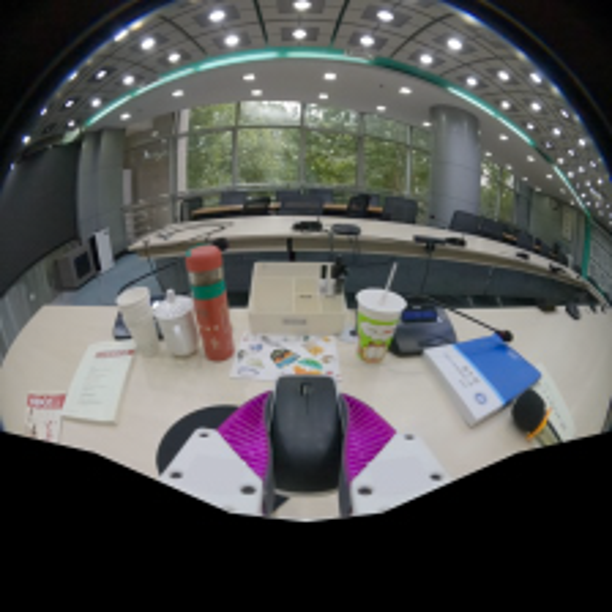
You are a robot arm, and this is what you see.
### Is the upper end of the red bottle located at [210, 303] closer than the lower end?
yes

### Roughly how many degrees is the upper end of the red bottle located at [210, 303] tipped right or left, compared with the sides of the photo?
left by 9°

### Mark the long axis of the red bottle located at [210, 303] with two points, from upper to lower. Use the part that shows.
[202, 246] and [221, 360]

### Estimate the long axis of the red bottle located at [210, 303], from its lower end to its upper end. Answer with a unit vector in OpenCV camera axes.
[0.01, -0.90, -0.44]

